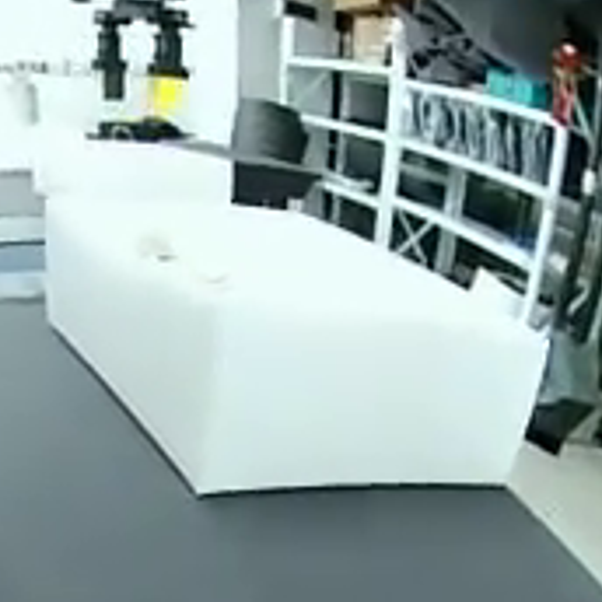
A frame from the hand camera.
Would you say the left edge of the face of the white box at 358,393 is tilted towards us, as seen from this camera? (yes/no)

yes

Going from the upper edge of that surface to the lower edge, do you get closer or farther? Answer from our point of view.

farther

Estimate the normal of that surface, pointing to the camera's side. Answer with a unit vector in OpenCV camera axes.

x=0.52, y=0.30, z=-0.80

